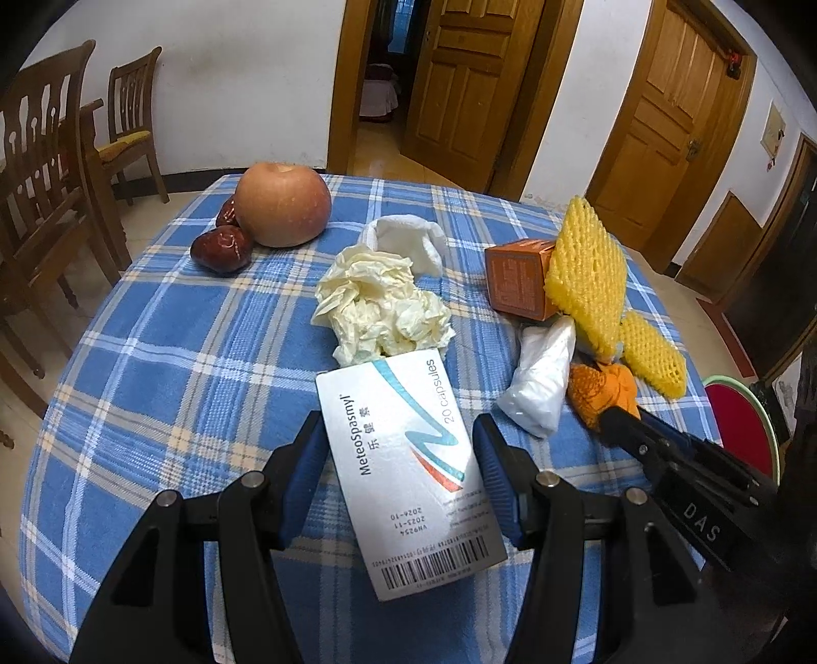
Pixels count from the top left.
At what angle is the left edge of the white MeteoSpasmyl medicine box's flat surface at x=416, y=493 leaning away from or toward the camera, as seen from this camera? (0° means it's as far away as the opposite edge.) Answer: 6° toward
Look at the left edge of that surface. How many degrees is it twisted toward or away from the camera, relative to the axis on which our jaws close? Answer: 4° toward
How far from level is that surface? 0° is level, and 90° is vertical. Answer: 12°
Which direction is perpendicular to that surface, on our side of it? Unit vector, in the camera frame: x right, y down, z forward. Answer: [0.09, -0.48, -0.87]
